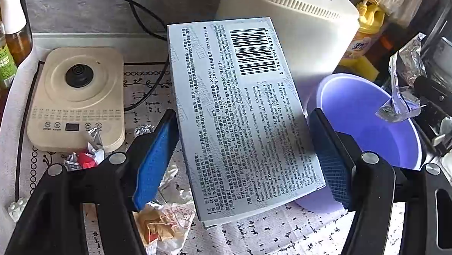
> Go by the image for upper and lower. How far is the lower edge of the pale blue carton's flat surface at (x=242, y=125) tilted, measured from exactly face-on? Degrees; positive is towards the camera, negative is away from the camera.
10
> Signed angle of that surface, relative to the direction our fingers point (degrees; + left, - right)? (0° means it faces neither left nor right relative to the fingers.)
-14
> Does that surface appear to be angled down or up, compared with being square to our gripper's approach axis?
up
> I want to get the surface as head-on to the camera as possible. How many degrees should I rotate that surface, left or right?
turn it left by 11 degrees
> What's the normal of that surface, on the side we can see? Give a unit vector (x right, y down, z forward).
(0.13, -0.17, -0.98)
